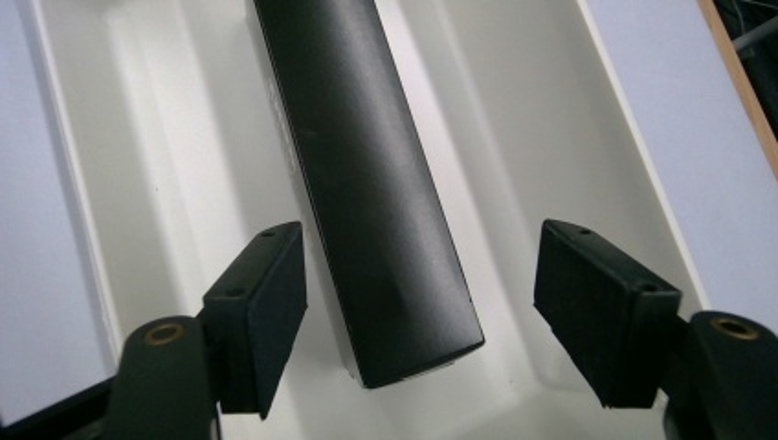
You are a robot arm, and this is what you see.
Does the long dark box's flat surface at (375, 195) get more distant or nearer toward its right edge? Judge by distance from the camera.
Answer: More distant
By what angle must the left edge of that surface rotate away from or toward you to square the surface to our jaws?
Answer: Turn it away from me by 14°
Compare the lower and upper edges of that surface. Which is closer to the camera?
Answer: Lower
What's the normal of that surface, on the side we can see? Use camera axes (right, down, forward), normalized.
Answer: x=0.26, y=-0.18, z=-0.95
